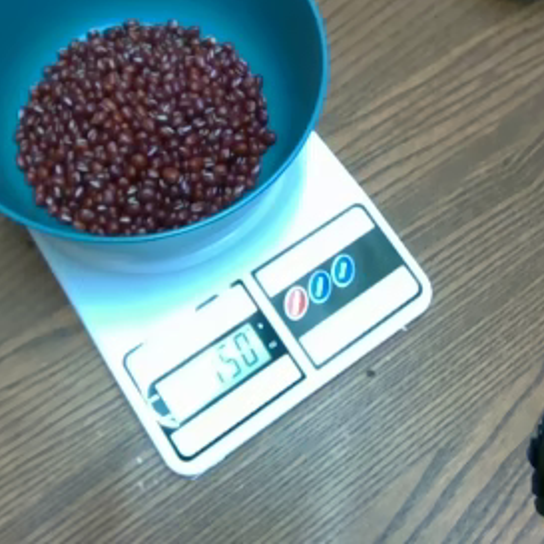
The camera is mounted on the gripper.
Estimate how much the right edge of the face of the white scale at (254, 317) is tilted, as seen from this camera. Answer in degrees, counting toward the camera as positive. -5
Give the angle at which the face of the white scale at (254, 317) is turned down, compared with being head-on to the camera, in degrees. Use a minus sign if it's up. -7
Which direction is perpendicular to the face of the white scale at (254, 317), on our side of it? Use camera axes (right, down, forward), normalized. x=0.11, y=-0.19, z=-0.98
